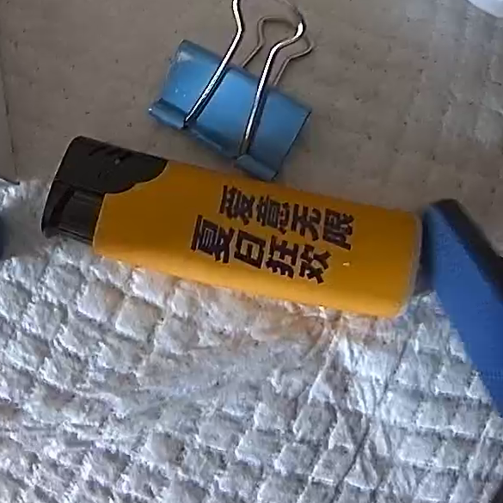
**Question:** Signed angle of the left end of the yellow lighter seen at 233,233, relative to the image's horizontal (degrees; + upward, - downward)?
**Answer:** 14

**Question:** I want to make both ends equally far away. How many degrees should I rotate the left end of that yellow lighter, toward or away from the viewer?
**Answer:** 0°

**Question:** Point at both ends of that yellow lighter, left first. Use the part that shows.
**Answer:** 53,180 and 417,273

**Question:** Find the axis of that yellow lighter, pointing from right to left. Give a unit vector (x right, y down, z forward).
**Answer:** [-0.97, -0.25, -0.04]

